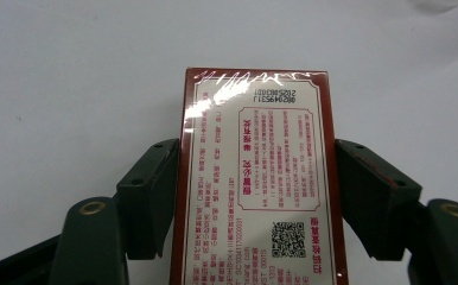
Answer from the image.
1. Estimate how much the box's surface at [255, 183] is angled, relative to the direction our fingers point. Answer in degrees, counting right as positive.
1
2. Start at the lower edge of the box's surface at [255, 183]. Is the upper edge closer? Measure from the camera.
Nope.
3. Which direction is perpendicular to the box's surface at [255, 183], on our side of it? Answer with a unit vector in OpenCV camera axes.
x=0.00, y=-0.29, z=-0.96
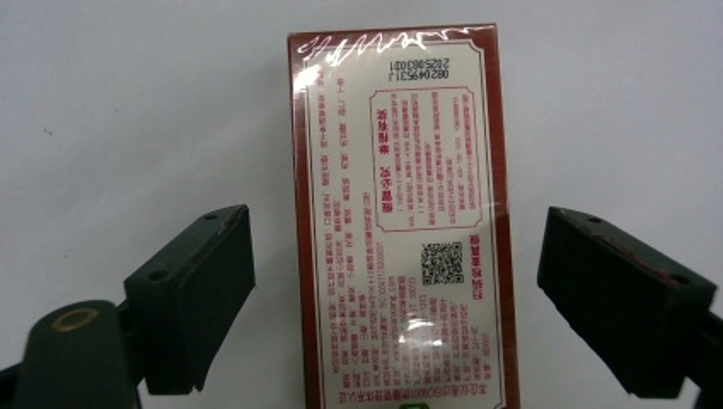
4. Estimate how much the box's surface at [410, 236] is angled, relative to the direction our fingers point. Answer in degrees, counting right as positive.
0
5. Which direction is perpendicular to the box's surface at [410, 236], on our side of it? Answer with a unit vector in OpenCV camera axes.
x=0.00, y=0.00, z=-1.00
